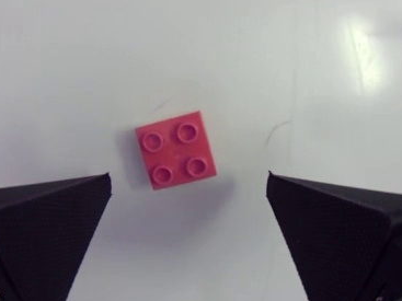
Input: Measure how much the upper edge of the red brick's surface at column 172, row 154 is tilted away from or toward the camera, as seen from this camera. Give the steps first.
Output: Normal (right, down, forward): [-0.03, 0.17, -0.99]
Result: toward by 11 degrees
